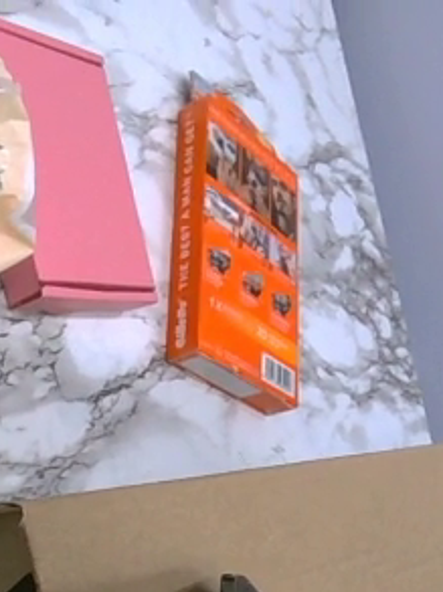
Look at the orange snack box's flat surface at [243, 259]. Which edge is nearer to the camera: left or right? left
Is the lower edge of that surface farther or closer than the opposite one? closer
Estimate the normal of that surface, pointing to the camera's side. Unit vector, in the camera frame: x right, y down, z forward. x=0.77, y=-0.30, z=-0.56
